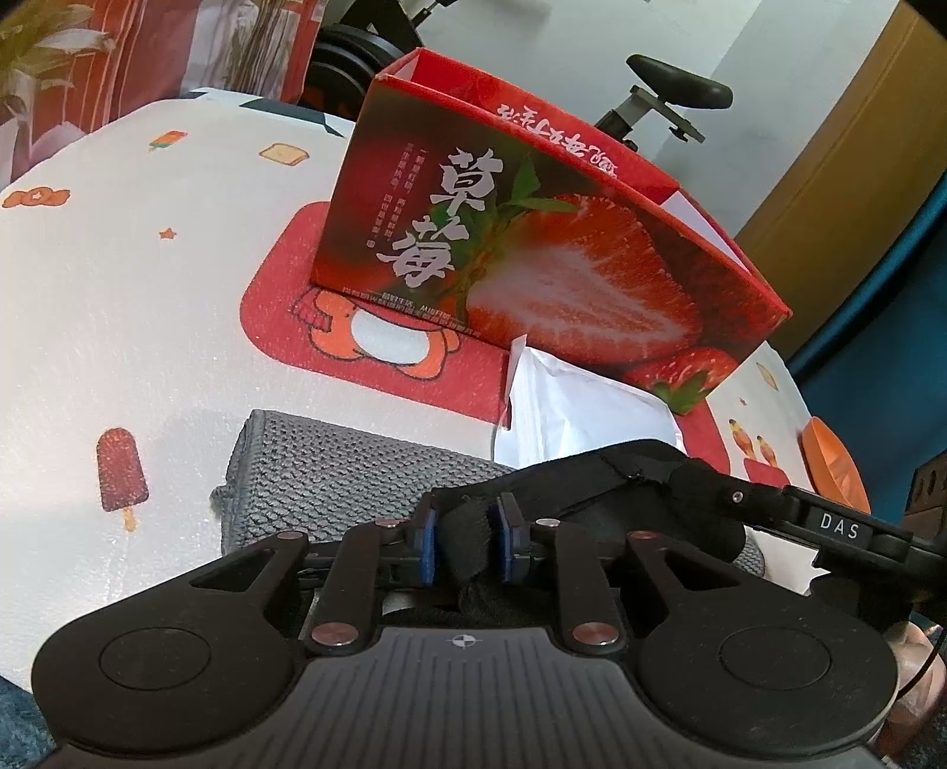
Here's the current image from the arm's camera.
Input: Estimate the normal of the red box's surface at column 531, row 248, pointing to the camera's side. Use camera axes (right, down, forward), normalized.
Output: x=0.01, y=0.73, z=-0.68
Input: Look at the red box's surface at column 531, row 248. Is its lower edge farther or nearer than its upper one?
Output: Farther.
